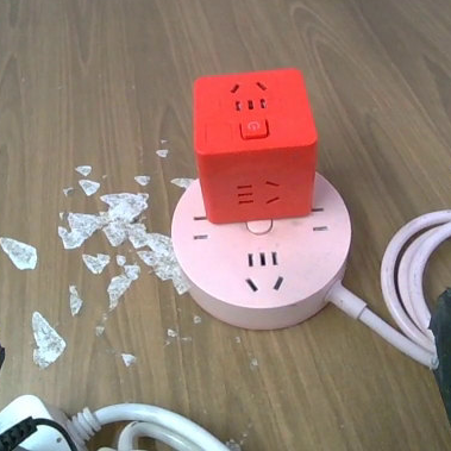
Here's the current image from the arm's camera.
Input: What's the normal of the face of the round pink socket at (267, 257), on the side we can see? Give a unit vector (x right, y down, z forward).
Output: (-0.08, -0.53, -0.84)
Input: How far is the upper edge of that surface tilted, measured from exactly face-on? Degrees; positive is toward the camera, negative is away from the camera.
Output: -28
